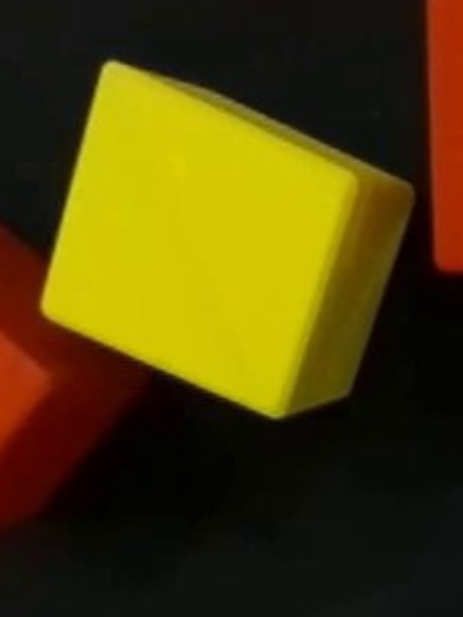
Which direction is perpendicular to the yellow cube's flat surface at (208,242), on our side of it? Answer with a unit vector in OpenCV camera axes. [-0.34, 0.05, -0.94]
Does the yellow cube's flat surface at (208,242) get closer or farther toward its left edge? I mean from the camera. farther
